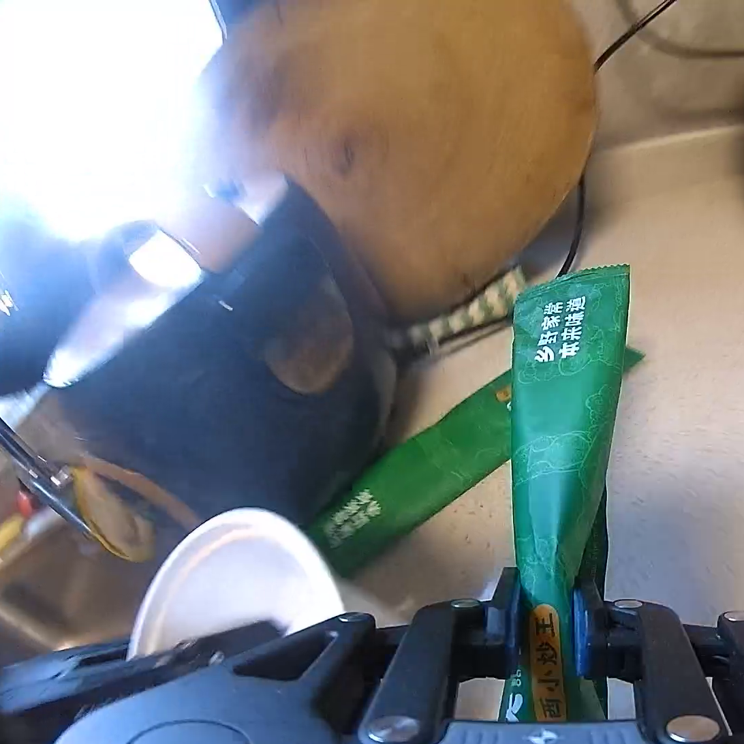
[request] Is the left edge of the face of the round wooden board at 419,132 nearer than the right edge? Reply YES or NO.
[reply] NO
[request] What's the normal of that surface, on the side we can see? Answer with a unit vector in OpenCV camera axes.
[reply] x=-0.28, y=0.36, z=-0.89
